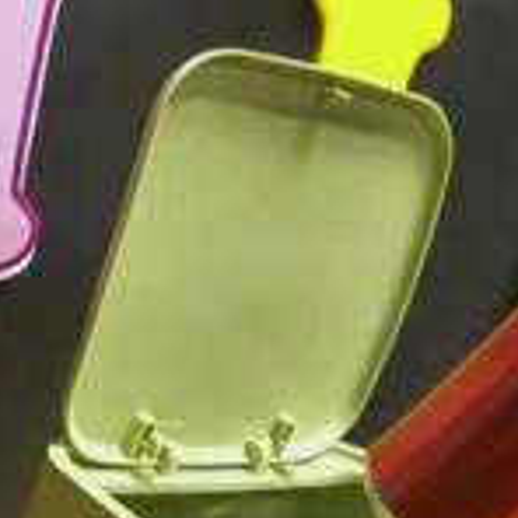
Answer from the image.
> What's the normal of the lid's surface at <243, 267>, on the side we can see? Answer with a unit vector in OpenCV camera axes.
(0.64, 0.28, -0.71)
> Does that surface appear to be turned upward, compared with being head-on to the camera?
no
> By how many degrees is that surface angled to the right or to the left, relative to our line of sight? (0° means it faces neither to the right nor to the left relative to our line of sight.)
41° to the right
